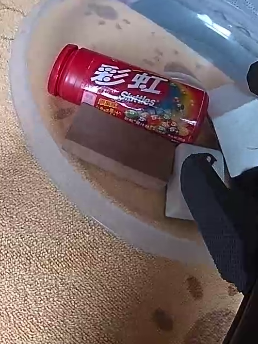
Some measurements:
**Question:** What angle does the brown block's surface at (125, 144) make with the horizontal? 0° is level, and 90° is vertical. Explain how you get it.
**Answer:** Normal (right, down, forward): [0.32, -0.34, -0.89]
Up: [0.30, -0.42, -0.86]
Result: 5°

